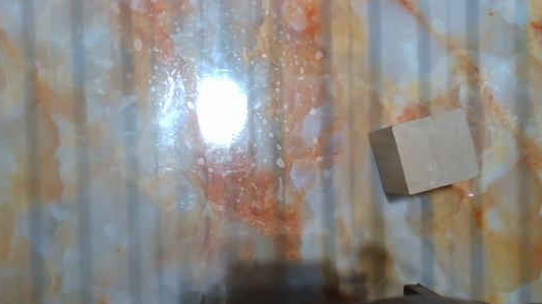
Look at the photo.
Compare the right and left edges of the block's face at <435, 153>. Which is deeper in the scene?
the right edge
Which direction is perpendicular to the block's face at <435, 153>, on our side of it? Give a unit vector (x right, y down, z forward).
[0.10, -0.06, -0.99]
